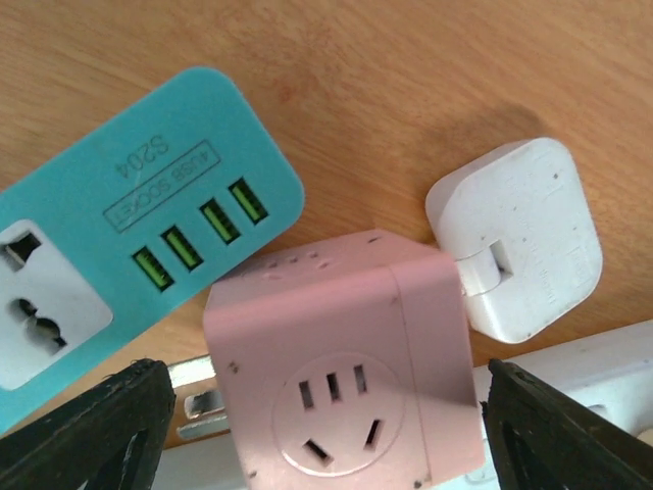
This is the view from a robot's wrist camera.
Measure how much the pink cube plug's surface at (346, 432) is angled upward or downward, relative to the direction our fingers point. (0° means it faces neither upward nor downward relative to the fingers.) Up by 18°.
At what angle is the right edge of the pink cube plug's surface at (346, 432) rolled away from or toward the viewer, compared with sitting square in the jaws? Away by 11°.
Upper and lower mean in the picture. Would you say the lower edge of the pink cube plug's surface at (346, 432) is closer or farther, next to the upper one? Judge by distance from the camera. Farther.
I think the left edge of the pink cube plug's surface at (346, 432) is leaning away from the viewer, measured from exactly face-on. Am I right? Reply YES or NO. NO
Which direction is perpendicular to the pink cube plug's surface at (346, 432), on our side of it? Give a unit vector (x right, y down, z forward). [0.18, 0.15, -0.97]
